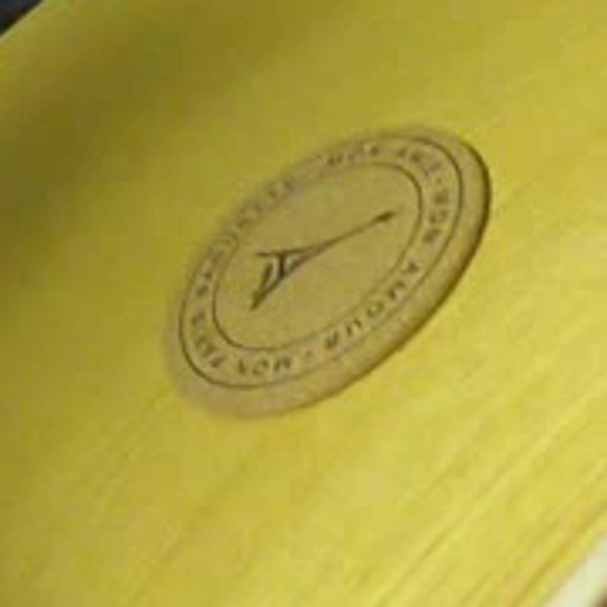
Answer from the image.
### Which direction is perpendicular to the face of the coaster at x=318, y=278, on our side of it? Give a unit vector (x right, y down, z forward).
(-0.54, -0.55, -0.64)

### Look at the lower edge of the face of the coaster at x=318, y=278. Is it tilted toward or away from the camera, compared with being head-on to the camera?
Toward

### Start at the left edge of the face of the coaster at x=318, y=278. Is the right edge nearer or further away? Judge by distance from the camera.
Nearer

